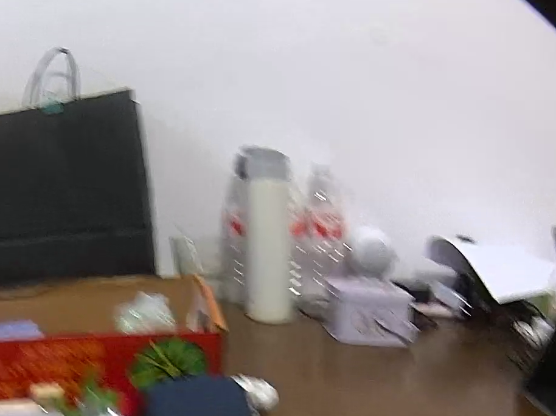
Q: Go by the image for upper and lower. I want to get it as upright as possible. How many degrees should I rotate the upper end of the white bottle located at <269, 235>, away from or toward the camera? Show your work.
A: Ends: upper <266, 147>; lower <267, 323>
Axis, lower to upper (right, down, forward): (0.02, -1.00, -0.02)
Up: (-0.01, -1.00, -0.02)
Result: 0°
